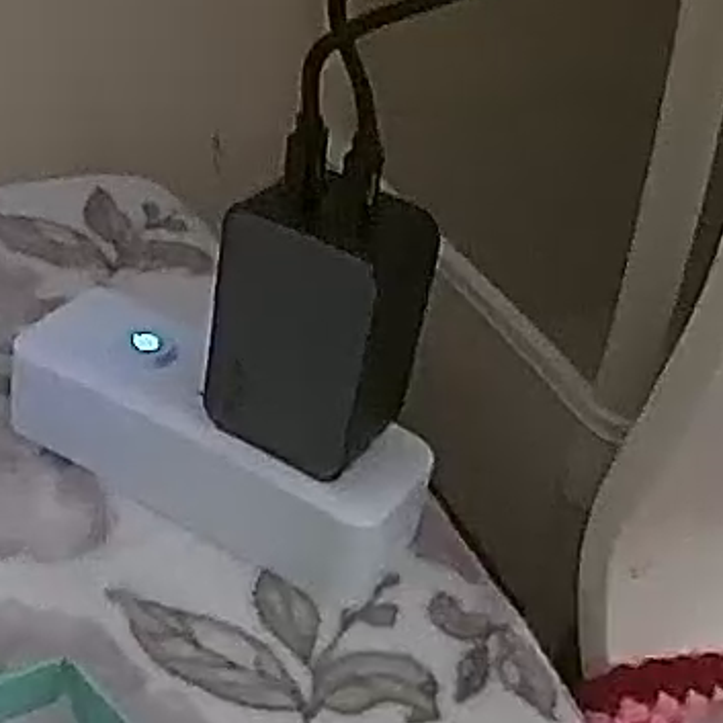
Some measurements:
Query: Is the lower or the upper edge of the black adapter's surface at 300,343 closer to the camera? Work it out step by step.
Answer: Normal (right, down, forward): [-0.39, 0.43, -0.82]
Result: upper
